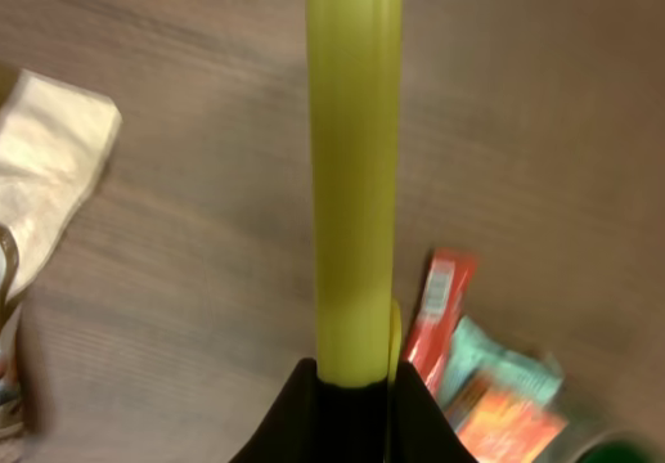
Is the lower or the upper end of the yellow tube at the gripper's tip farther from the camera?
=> Lower
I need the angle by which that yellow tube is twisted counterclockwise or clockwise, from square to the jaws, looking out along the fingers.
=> CCW by 1 degree
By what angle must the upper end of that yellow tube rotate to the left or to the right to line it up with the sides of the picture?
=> Turn it right by 1 degree
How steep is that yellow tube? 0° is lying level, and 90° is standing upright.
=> 7 degrees
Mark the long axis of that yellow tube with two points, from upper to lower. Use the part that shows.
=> (348, 0) and (358, 386)
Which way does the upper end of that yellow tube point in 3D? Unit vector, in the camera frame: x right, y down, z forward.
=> [-0.04, -0.94, -0.33]
